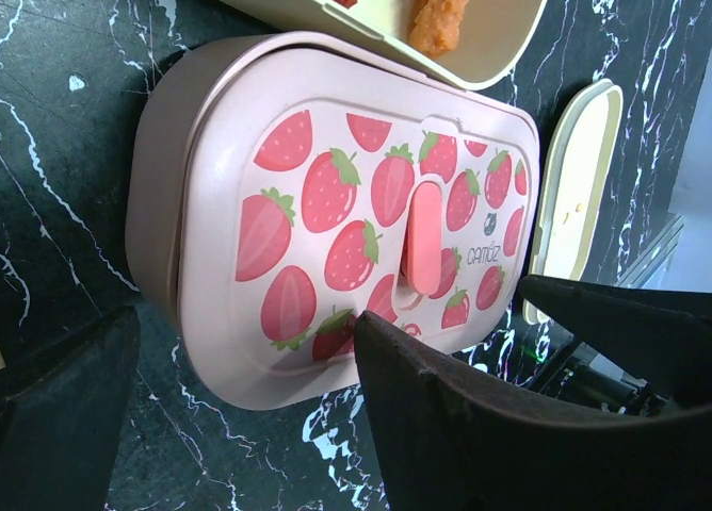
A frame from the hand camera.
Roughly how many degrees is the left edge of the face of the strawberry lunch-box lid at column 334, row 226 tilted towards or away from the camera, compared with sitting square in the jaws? 35° towards
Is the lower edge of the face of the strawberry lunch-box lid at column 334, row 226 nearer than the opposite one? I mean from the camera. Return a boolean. False
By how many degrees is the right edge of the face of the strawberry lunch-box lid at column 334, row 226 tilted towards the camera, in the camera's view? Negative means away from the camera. -46
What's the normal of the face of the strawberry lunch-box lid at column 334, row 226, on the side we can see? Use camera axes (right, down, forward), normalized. x=0.74, y=0.25, z=-0.63
